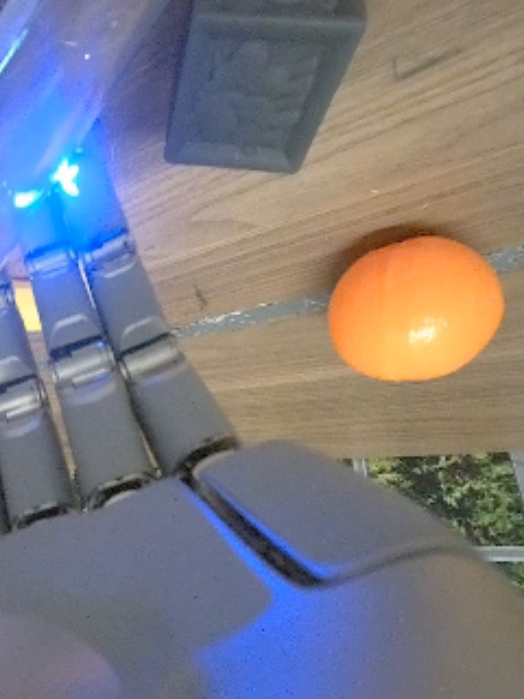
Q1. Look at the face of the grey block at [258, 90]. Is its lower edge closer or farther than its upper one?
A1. Farther

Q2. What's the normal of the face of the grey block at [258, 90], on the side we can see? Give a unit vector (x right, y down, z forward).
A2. x=-0.03, y=0.83, z=-0.55

